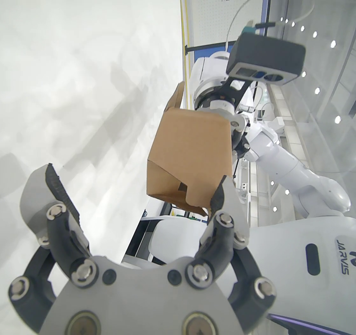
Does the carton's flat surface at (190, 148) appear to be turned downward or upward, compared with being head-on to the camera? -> Up.
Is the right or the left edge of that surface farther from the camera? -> Right.
